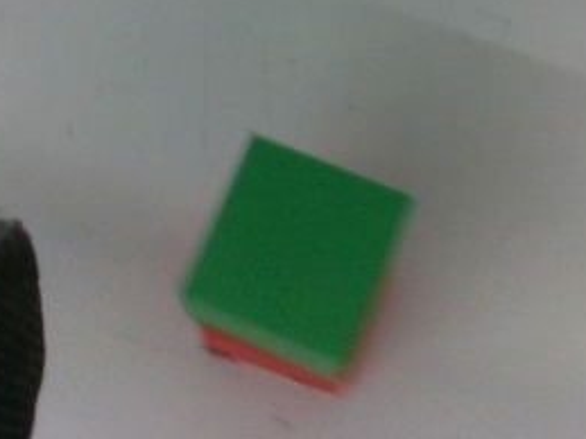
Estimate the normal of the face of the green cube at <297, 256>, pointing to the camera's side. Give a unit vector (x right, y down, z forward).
(0.04, -0.15, -0.99)
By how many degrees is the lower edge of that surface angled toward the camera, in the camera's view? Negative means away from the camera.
7
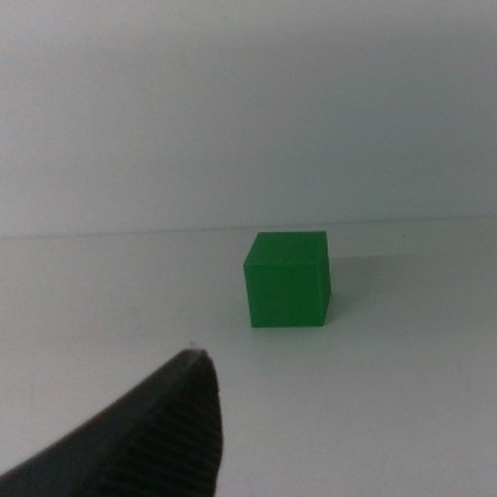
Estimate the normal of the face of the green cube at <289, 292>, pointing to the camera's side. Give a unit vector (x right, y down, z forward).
(-0.19, 0.51, -0.84)
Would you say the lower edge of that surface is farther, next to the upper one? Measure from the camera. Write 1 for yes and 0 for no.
1
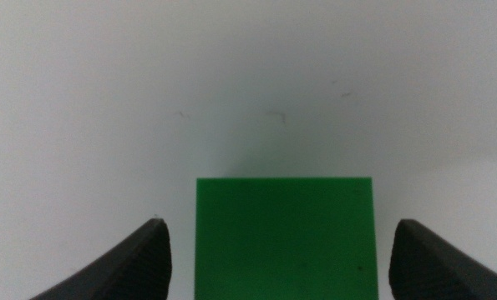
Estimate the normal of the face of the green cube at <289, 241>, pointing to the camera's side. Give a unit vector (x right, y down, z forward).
(-0.01, -0.13, -0.99)
